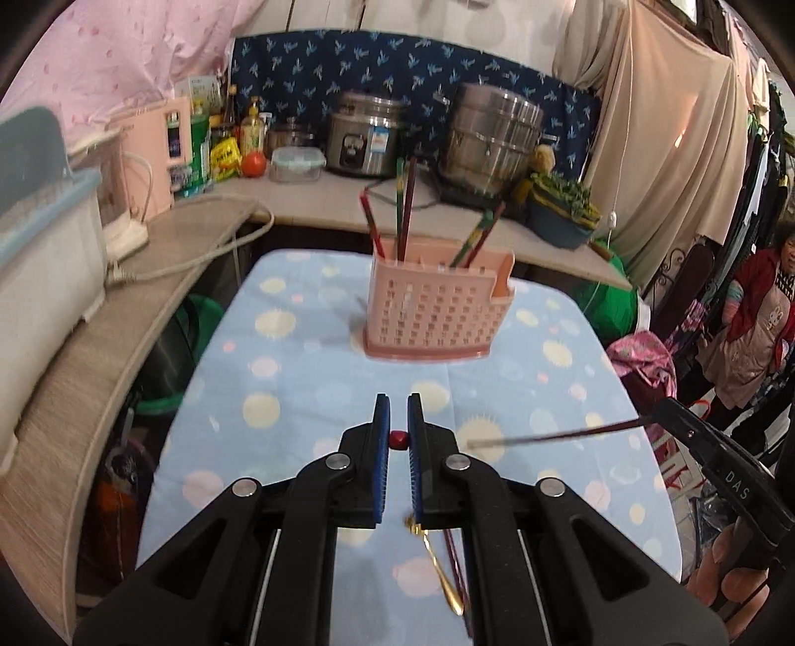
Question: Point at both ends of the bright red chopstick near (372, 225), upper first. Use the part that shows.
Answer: (361, 191) and (382, 259)

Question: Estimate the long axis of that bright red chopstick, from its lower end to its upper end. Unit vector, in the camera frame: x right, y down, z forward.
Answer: [-0.17, -0.55, -0.82]

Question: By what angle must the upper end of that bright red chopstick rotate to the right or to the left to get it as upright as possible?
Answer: turn it 20° right

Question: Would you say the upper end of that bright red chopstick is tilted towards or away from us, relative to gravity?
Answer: towards

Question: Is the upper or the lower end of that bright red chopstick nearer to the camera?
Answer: upper

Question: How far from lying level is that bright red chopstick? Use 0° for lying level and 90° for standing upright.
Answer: 66°

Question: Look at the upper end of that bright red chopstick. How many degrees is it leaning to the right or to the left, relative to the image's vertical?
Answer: 17° left

